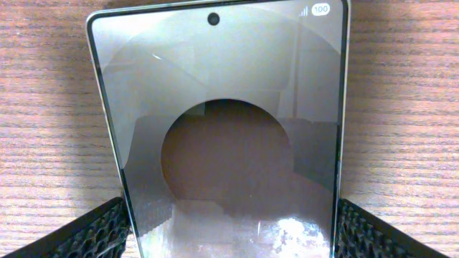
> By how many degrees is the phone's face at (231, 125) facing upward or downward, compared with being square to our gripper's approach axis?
up by 9 degrees
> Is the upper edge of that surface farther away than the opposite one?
no
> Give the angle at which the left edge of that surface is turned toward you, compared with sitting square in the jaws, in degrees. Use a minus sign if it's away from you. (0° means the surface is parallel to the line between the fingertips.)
-1
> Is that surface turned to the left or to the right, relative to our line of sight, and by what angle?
left by 1 degree
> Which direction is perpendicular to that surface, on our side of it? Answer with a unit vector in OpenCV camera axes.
x=-0.02, y=0.30, z=-0.95
